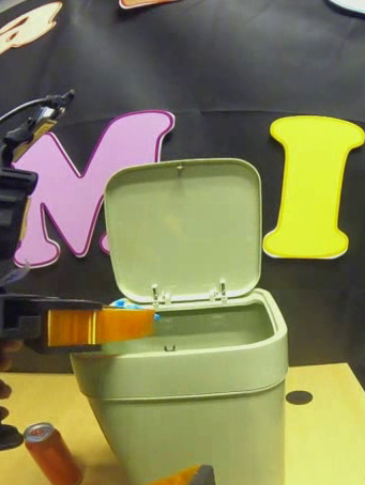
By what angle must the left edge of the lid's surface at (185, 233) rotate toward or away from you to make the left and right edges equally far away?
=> turn it toward me by 6°
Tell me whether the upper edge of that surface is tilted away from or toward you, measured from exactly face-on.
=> toward
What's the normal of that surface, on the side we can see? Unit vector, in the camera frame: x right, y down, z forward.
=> [-0.11, 0.20, -0.97]
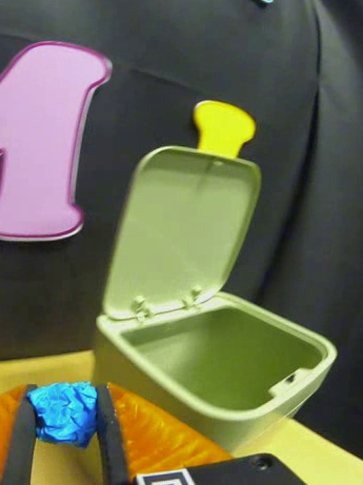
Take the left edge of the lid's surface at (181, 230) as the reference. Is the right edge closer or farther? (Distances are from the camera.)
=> farther
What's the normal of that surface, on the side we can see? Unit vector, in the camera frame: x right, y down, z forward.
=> [0.67, 0.35, -0.66]
